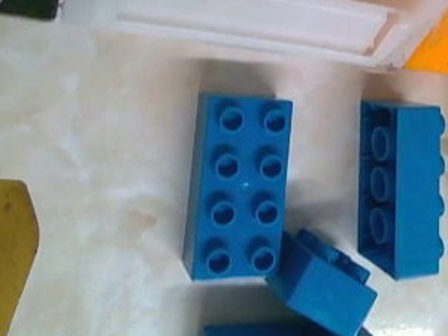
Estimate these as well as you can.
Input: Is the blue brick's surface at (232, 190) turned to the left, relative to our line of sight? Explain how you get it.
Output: Normal (right, down, forward): (0.22, 0.16, -0.96)
Result: nope
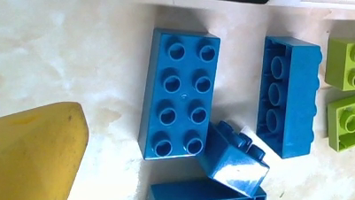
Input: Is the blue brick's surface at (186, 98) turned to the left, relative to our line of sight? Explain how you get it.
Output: Normal (right, down, forward): (0.26, 0.30, -0.92)
Result: nope
